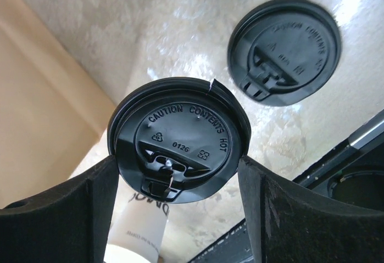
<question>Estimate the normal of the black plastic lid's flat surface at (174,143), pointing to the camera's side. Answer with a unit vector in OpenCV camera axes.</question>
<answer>(-0.02, 0.43, -0.90)</answer>
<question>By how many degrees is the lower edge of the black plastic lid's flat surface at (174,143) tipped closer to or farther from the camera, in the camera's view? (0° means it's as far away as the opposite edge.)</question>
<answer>29° farther</answer>
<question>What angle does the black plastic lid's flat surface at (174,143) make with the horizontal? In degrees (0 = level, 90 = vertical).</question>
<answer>19°</answer>
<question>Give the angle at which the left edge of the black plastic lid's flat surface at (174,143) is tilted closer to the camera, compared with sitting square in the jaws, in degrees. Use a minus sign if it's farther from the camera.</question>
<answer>-3</answer>
